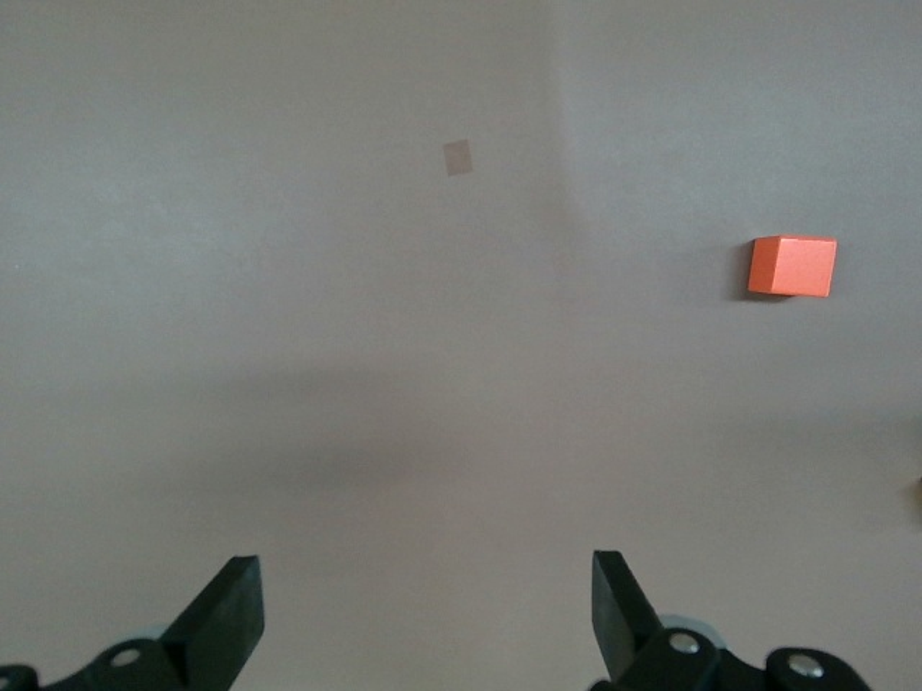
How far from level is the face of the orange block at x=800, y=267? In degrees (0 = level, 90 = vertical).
3 deg

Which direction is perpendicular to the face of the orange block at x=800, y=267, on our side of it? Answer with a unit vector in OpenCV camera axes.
x=-0.06, y=0.09, z=-0.99

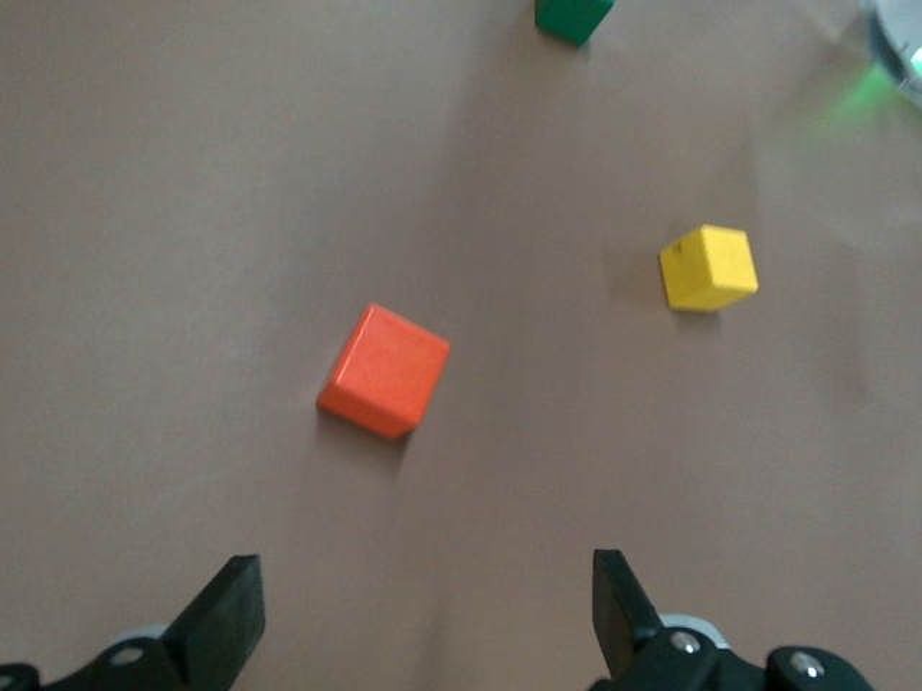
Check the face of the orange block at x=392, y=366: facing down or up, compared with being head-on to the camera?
Up

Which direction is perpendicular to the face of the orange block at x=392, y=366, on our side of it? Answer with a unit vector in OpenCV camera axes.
x=0.35, y=-0.35, z=-0.87

